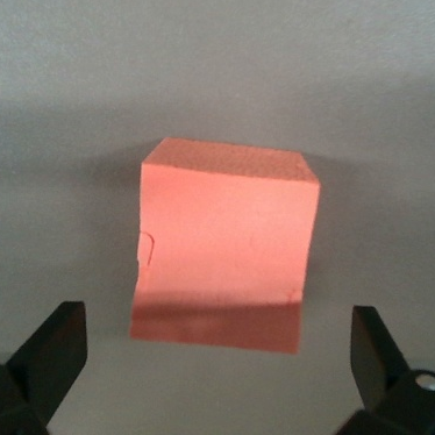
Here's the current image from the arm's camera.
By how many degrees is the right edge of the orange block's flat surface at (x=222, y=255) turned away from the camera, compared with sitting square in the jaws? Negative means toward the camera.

1

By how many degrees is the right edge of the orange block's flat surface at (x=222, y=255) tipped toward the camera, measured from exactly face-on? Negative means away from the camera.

2

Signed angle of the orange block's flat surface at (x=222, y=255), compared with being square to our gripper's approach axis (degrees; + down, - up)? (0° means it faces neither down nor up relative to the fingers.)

4

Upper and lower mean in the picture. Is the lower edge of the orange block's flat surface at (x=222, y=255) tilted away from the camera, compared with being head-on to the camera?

Yes

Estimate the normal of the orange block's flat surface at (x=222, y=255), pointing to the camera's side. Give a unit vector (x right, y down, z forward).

x=-0.04, y=0.28, z=-0.96

